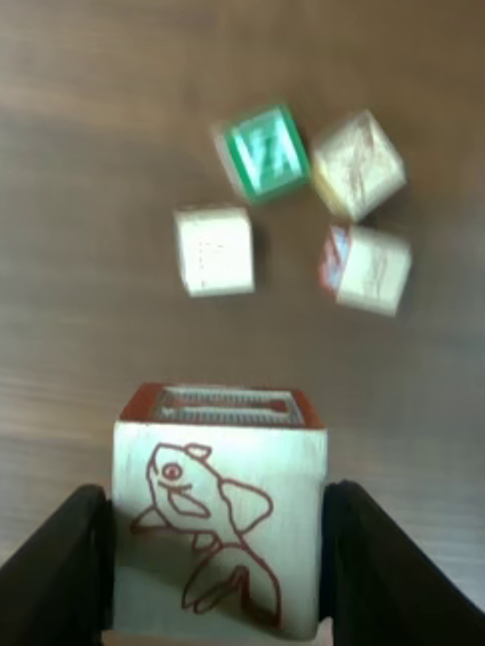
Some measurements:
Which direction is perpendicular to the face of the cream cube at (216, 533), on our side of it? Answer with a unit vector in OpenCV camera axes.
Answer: x=0.01, y=0.11, z=-0.99
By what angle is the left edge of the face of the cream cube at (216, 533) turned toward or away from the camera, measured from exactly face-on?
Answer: 2° away from the camera
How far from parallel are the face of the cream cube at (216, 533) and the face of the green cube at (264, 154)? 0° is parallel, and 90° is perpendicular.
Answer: 13°
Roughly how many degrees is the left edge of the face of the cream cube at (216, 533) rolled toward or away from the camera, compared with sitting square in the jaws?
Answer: 2° away from the camera
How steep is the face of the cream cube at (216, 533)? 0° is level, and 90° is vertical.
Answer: 12°
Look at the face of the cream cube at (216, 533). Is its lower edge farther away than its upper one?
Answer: yes
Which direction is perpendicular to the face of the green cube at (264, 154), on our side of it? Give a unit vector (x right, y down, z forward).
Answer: x=0.15, y=0.27, z=-0.95
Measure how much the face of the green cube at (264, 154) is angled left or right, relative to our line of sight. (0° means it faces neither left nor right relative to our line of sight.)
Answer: 11° right
